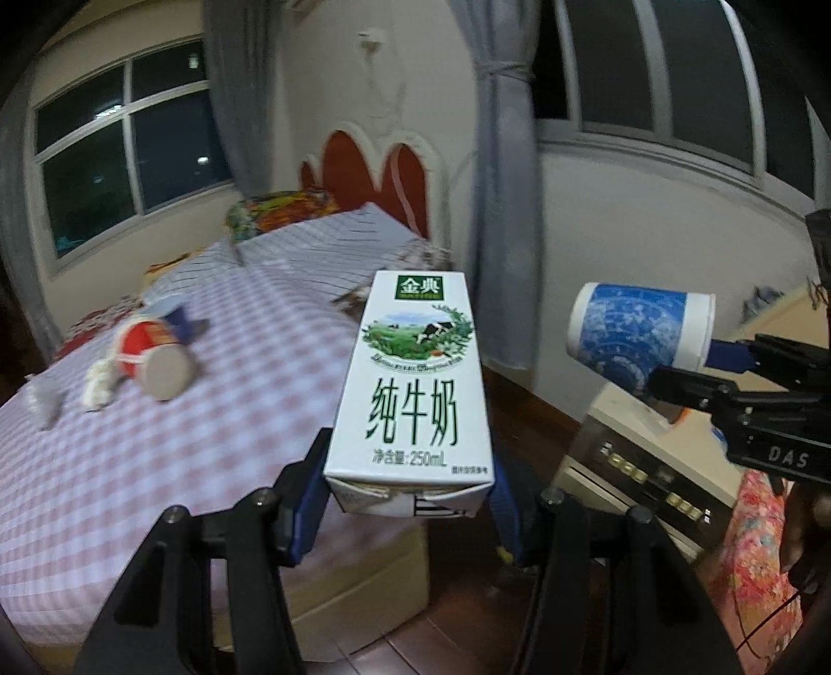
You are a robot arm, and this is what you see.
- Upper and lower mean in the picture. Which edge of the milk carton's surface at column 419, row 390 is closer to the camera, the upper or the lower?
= lower
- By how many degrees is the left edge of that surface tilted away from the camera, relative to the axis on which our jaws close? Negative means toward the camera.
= 1
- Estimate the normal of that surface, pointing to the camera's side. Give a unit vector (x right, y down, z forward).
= [0.01, -0.76, -0.65]
